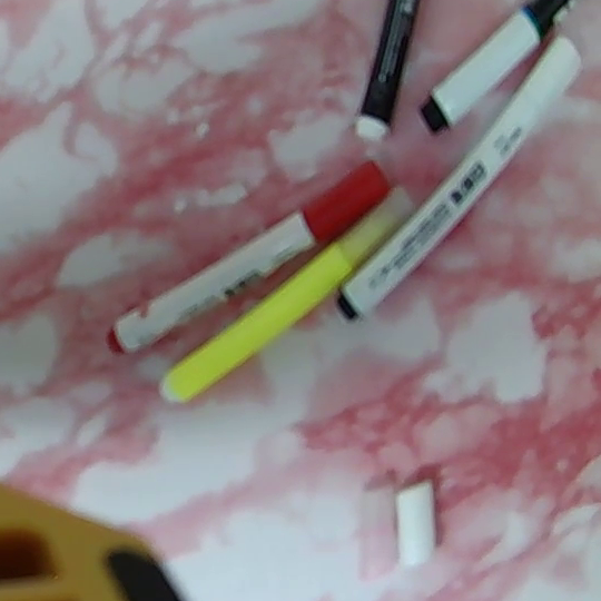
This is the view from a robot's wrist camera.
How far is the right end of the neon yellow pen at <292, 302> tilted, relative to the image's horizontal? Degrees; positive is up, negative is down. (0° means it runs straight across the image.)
39
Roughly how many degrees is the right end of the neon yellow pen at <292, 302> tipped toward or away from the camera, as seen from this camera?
Toward by 12°
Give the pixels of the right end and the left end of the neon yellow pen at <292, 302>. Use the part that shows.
<409, 198> and <163, 396>
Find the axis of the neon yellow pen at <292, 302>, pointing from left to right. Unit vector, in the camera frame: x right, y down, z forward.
(0.80, -0.58, -0.18)
